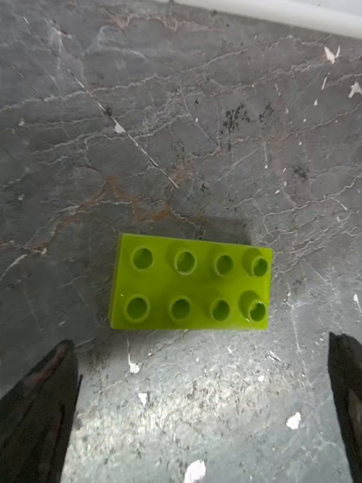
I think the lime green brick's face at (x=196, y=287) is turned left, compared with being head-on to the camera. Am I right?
No
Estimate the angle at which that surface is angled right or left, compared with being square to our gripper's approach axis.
22° right
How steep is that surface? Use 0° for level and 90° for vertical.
1°
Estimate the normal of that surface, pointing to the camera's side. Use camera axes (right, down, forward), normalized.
[0.26, 0.06, -0.96]
